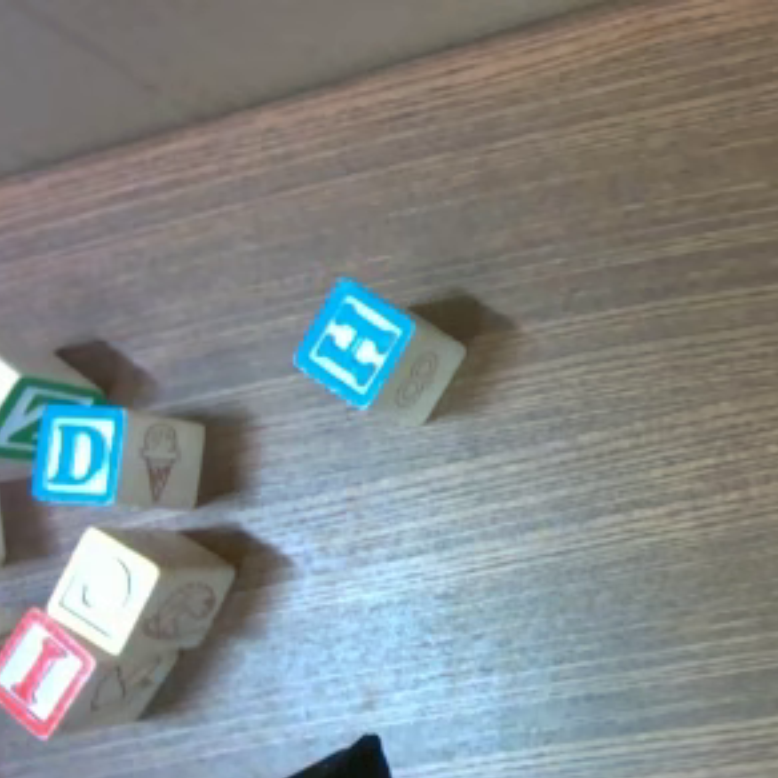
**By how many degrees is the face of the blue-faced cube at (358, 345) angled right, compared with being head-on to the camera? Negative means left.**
-36

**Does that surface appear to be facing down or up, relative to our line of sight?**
Up.

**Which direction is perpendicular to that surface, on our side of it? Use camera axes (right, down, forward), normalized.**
[-0.55, -0.18, -0.82]

